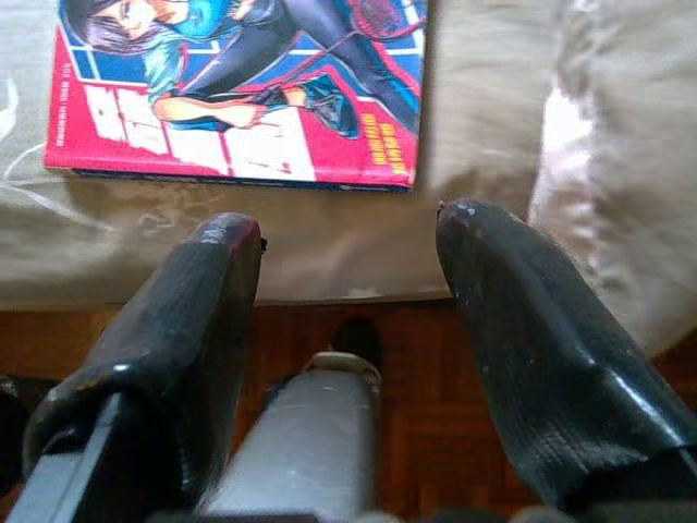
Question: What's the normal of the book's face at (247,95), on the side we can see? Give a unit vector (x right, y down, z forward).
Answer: [-0.08, -0.01, -1.00]

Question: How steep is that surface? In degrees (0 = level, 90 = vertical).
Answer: 1 deg

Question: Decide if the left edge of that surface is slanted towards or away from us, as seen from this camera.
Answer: away

